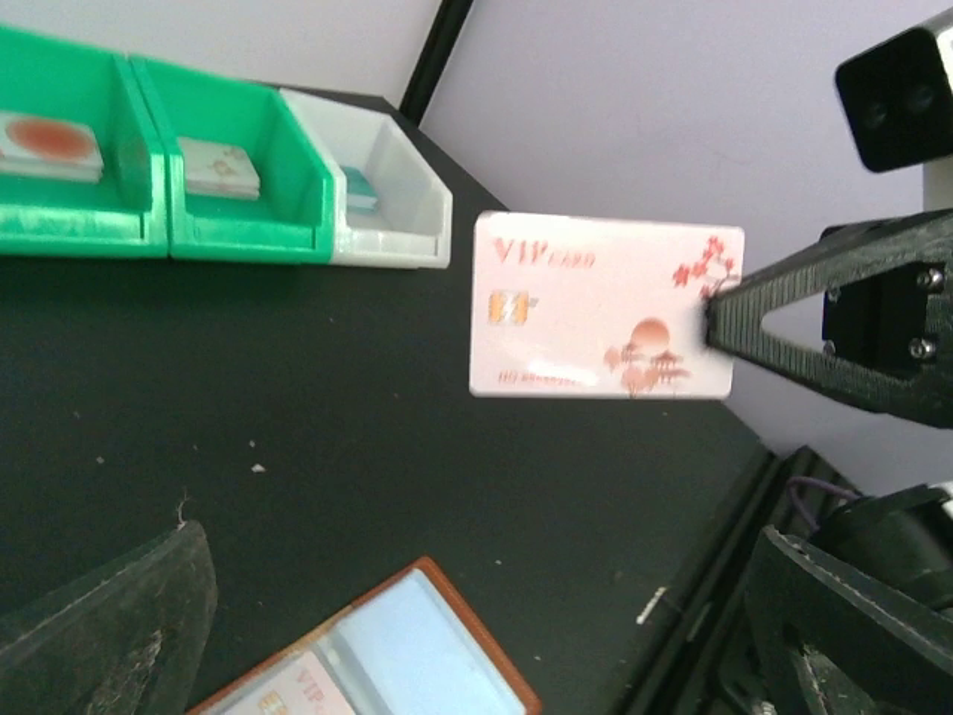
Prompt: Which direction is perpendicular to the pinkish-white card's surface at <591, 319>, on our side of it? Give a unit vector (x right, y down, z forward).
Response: [0.14, 0.10, -0.99]

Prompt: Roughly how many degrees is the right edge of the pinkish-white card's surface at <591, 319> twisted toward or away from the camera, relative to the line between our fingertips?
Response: Away from the camera by 9 degrees.

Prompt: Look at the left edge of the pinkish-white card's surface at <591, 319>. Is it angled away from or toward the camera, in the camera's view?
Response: Toward the camera.

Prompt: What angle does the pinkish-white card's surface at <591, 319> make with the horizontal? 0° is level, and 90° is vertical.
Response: 55 degrees.

